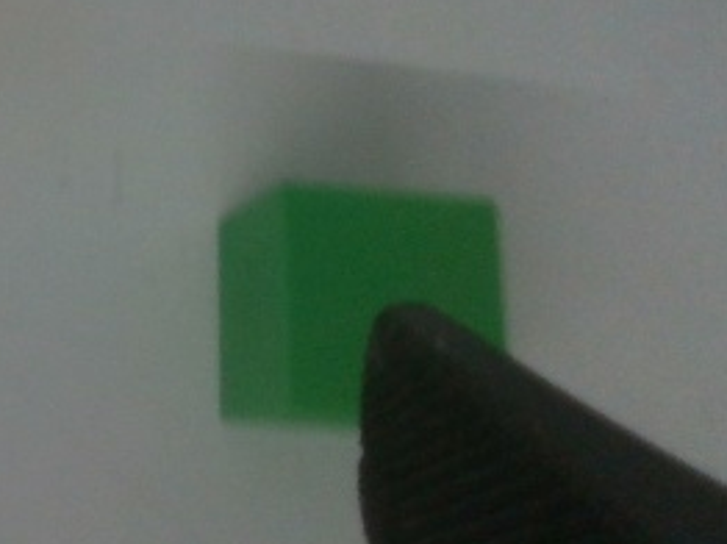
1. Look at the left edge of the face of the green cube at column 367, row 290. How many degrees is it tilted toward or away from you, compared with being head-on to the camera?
21° toward.
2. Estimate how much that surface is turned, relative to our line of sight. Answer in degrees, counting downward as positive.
-8
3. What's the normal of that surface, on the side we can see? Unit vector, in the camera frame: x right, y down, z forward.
x=0.35, y=-0.15, z=-0.93
